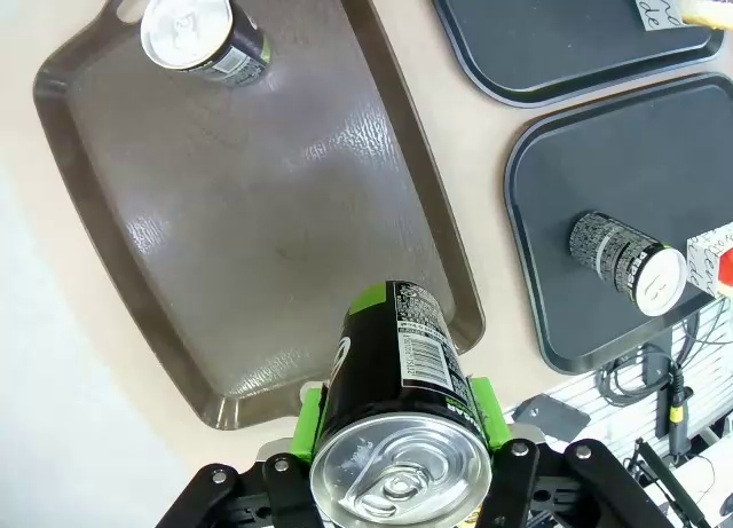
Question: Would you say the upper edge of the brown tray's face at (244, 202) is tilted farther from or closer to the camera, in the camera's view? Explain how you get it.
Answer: Normal (right, down, forward): x=0.06, y=0.33, z=-0.94
Result: Closer to the camera.

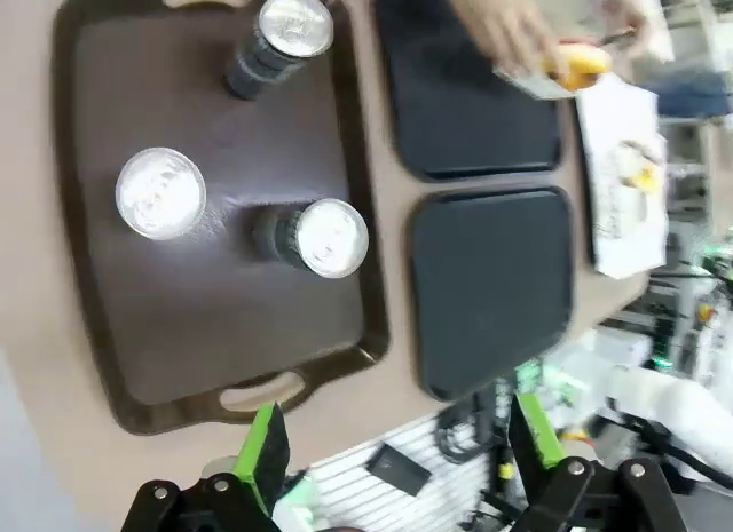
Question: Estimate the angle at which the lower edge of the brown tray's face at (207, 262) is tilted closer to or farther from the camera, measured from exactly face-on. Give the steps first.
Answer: Normal (right, down, forward): x=0.52, y=0.10, z=-0.85
Result: 5° farther from the camera.

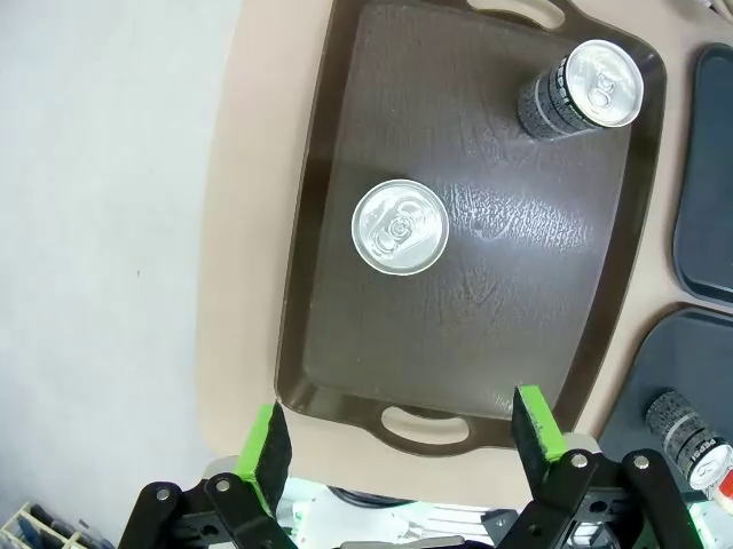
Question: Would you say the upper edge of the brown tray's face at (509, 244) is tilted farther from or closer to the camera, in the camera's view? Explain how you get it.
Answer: Normal (right, down, forward): x=-0.08, y=0.25, z=-0.97
Result: Closer to the camera.

